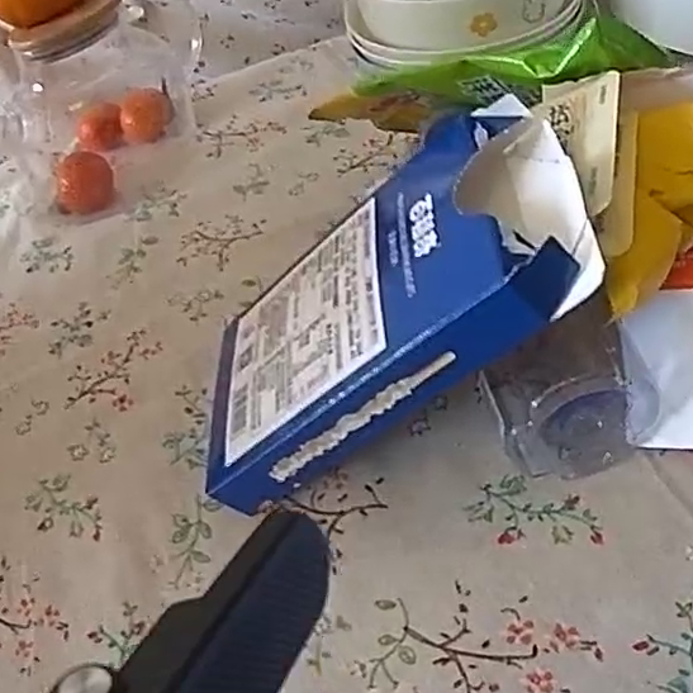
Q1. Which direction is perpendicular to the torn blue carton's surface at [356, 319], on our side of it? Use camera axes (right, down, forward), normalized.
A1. x=-0.74, y=-0.42, z=-0.53

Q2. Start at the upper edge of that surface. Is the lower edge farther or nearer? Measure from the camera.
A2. nearer

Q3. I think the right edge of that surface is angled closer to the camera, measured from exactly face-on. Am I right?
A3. yep

